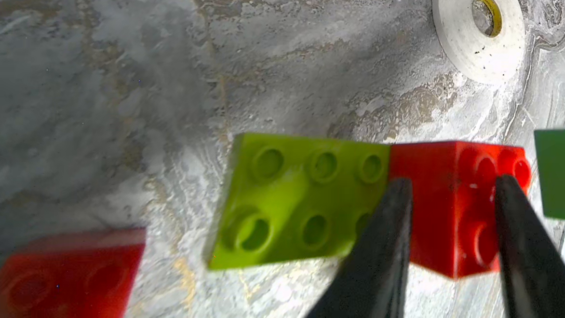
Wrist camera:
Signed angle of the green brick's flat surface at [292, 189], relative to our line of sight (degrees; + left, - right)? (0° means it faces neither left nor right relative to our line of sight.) -11
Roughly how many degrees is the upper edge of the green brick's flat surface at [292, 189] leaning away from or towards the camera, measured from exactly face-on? 6 degrees towards the camera.
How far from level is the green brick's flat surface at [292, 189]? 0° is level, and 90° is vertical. 6 degrees.
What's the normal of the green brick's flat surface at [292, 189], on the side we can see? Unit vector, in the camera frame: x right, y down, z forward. (0.15, 0.04, -0.99)
